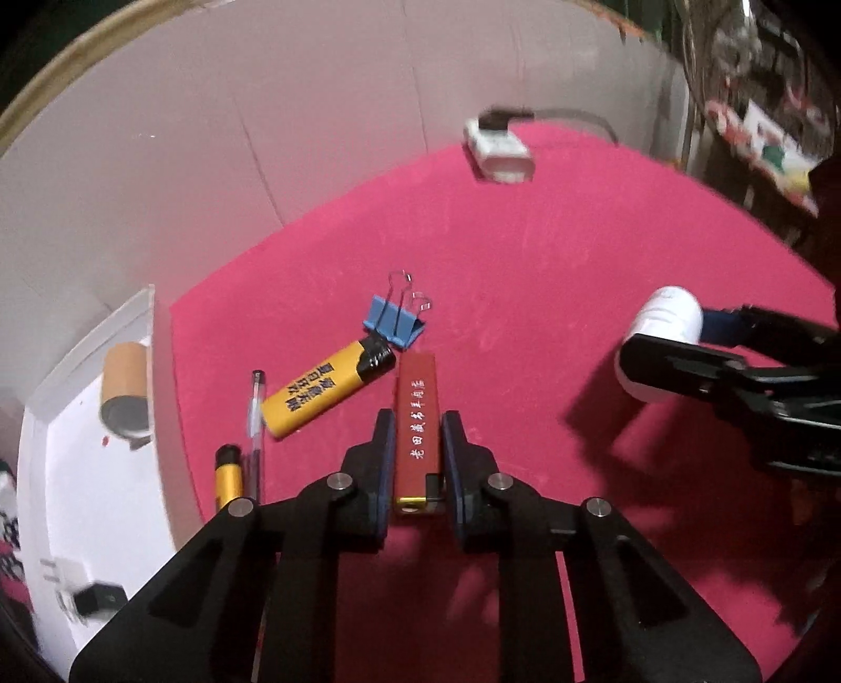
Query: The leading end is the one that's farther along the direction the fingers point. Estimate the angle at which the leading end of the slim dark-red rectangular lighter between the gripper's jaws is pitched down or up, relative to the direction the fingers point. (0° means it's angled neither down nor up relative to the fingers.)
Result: 22° up
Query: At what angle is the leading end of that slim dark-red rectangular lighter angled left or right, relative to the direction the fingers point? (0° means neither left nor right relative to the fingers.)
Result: 1° right
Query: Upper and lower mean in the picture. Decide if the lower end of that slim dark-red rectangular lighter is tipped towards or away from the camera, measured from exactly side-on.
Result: towards
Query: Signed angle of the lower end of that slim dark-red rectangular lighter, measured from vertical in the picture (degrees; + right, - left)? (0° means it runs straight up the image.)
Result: -1
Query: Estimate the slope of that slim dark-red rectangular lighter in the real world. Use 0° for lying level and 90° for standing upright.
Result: 18°
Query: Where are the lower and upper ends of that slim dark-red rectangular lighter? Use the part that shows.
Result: (416,514) and (418,351)
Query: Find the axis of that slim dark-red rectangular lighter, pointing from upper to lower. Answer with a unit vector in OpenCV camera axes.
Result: (0.00, 0.59, -0.80)
